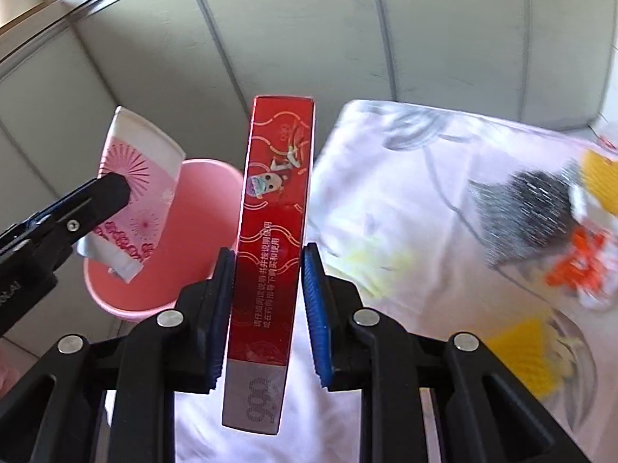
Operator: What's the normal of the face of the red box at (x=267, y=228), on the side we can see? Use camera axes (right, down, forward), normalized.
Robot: (0.08, -0.03, -1.00)
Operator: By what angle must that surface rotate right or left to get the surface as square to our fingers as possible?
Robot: turn it 3 degrees right
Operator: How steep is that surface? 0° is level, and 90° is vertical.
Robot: 38 degrees
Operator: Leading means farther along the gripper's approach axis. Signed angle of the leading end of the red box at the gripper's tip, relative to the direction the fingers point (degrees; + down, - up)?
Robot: -63
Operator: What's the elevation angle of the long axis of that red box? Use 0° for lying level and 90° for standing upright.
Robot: 31 degrees
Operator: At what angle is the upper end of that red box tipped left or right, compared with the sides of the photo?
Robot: 6 degrees right
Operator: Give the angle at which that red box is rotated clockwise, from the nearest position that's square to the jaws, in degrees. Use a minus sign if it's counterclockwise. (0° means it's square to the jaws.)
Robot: 6
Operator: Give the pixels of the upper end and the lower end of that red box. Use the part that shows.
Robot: (x=284, y=94) and (x=251, y=434)
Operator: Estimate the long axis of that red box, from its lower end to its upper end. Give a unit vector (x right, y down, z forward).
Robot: (0.08, -1.00, 0.05)
